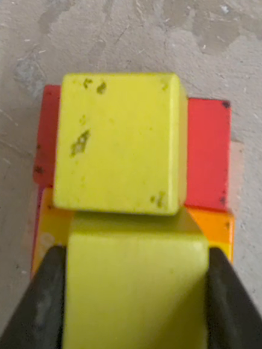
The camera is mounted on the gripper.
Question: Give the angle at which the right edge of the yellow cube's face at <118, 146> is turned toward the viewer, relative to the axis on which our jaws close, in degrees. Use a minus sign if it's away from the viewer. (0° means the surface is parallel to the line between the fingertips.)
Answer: 12

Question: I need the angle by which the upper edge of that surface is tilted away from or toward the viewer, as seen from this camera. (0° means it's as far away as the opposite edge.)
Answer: 1° toward

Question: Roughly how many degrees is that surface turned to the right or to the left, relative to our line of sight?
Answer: 14° left

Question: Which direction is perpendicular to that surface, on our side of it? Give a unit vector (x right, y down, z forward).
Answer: x=-0.20, y=0.07, z=-0.98

